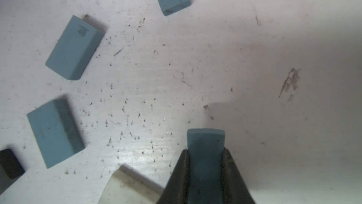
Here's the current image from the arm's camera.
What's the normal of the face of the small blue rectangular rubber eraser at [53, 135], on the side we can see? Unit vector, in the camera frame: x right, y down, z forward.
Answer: [-0.18, 0.11, -0.98]
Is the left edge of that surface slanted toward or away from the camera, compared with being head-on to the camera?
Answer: Away
